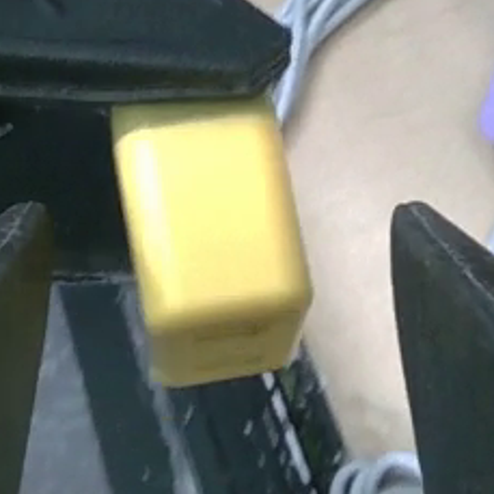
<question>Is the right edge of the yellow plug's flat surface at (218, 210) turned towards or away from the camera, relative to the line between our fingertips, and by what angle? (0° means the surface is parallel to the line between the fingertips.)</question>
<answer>0 degrees</answer>
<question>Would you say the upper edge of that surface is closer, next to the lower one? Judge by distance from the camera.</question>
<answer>nope</answer>
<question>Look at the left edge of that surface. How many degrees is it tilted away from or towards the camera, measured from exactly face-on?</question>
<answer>0 degrees</answer>
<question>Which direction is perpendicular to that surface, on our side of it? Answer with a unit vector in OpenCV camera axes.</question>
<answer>(0.02, -0.24, -0.97)</answer>
